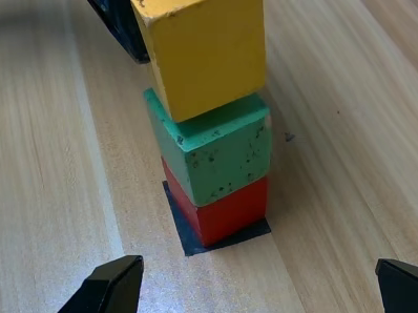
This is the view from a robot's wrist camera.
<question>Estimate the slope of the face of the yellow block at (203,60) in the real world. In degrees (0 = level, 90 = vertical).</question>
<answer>83 deg</answer>
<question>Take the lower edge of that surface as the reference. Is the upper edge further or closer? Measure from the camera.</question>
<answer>closer</answer>
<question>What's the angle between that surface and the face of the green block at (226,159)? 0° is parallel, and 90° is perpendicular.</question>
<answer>8 deg</answer>
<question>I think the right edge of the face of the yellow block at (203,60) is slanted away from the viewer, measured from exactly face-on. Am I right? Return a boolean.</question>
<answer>true</answer>
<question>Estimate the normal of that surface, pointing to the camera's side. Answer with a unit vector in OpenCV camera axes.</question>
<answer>x=0.36, y=0.58, z=-0.74</answer>
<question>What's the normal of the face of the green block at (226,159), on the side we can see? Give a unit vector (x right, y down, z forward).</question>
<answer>x=0.45, y=0.61, z=-0.65</answer>
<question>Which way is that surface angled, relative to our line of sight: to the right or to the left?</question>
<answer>to the right</answer>
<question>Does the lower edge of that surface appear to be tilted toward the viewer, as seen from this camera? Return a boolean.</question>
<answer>false</answer>
